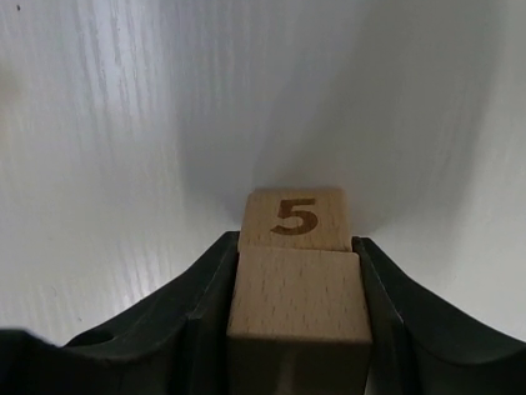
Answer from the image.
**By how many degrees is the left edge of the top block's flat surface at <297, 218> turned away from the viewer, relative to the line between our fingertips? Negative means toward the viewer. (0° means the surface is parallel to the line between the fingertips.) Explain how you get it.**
Normal (right, down, forward): x=-0.08, y=-0.83, z=-0.55
Line between the fingertips: x=1.00, y=0.00, z=-0.07
Result: 2

